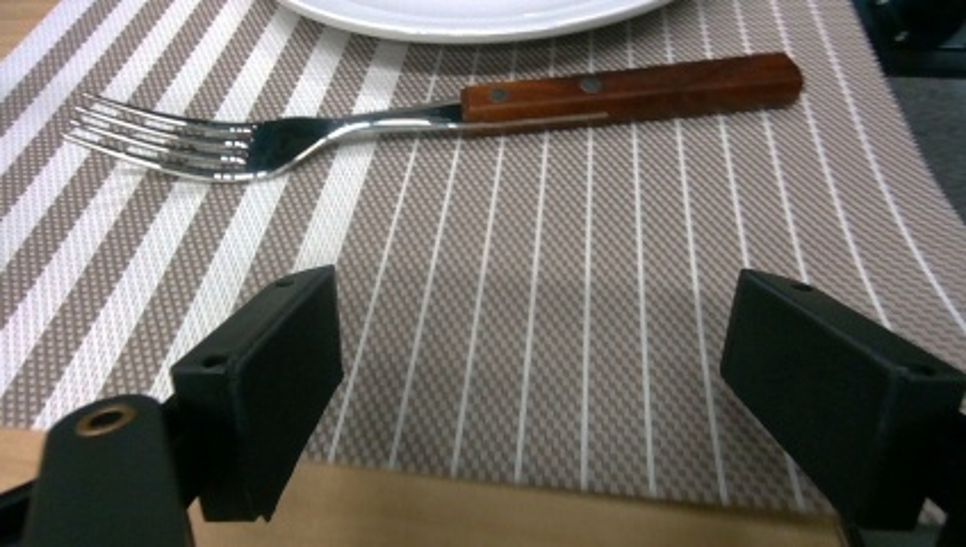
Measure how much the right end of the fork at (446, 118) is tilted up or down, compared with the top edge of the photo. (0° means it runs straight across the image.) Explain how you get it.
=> Ends: right (802, 73); left (75, 167)
Result: 7 degrees up
